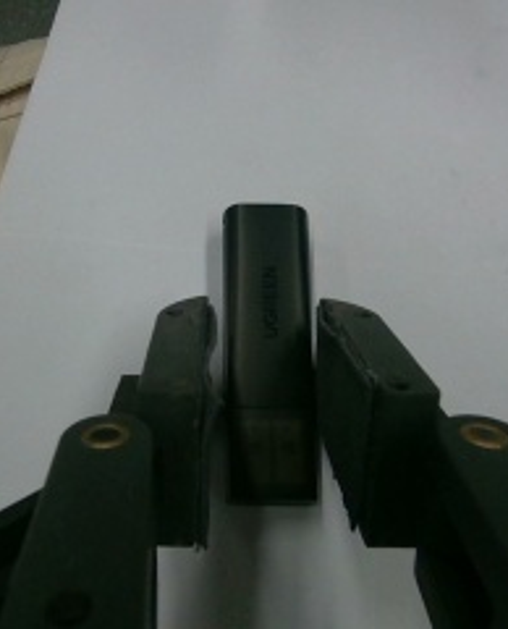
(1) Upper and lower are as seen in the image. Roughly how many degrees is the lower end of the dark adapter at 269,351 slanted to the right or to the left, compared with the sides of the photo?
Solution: 1° right
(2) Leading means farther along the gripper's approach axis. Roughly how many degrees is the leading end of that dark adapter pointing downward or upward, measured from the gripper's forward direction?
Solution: 46° up
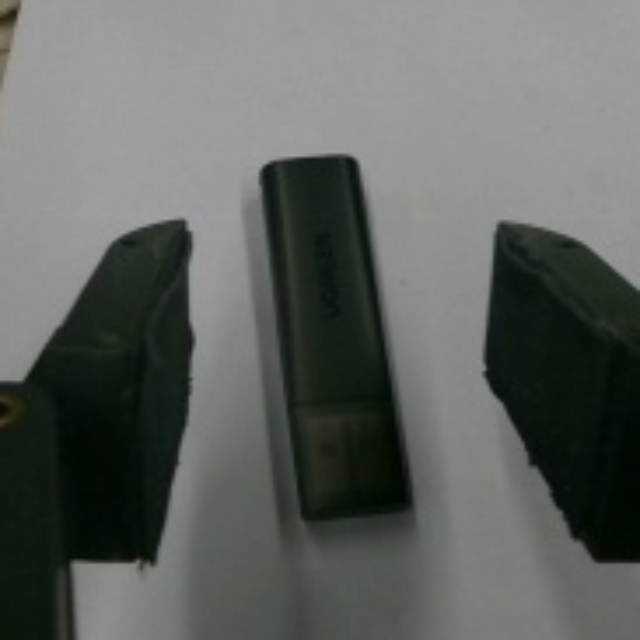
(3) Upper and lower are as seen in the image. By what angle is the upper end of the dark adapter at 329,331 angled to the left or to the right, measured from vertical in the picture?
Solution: 8° left
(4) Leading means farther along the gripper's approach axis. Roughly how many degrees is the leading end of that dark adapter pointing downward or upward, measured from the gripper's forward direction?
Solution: 45° up
